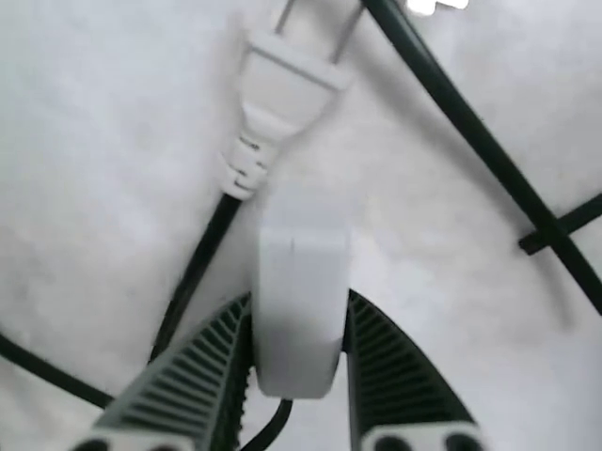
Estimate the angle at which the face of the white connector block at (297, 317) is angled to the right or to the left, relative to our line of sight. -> left by 3 degrees
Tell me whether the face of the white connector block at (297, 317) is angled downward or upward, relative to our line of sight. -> down
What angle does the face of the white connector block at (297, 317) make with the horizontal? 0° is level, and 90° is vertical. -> 9 degrees
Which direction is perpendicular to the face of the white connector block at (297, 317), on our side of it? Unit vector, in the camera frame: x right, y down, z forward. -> (-0.03, 0.31, -0.95)
